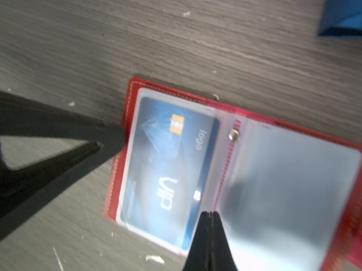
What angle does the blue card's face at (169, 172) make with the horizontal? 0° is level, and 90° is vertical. 1 deg.
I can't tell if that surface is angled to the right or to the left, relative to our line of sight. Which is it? Left.
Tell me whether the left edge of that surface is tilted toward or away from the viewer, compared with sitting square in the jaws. Away.
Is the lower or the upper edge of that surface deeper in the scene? Lower.
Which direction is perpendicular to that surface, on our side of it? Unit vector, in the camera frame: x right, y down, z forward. (-0.40, 0.17, -0.90)
